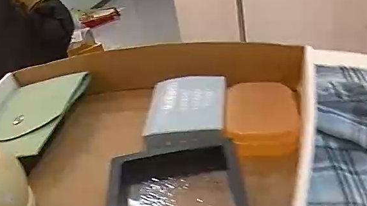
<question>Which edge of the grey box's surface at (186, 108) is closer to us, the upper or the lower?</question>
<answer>Lower</answer>
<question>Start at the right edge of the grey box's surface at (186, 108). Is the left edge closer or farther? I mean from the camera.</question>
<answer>Farther</answer>
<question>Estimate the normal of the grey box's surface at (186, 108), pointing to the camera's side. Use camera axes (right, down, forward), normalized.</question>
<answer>x=-0.19, y=-0.81, z=-0.56</answer>
